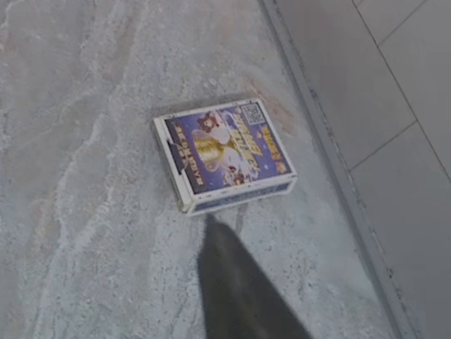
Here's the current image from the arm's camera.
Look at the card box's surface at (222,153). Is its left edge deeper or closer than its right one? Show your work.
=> Normal (right, down, forward): x=0.42, y=-0.38, z=-0.82
Result: Closer
